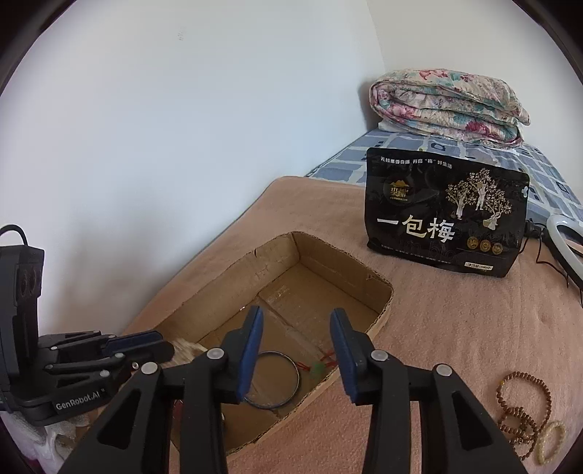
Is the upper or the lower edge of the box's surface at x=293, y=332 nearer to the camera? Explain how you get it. Normal (right, down, forward): (-0.23, -0.76, -0.61)
Result: lower
